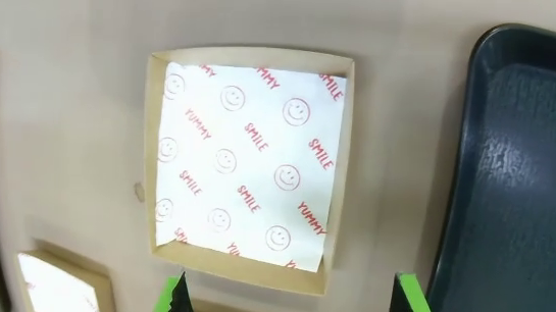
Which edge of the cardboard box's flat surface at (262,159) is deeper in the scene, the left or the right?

Left

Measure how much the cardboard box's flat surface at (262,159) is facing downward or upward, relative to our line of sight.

10° down

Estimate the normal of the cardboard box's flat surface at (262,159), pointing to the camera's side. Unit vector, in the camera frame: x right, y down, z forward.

[-0.27, 0.16, -0.95]

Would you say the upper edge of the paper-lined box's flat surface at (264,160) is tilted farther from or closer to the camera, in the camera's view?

Closer

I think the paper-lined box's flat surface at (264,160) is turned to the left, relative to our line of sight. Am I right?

Yes

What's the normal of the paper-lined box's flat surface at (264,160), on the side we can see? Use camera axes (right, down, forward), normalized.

[-0.27, 0.16, -0.95]

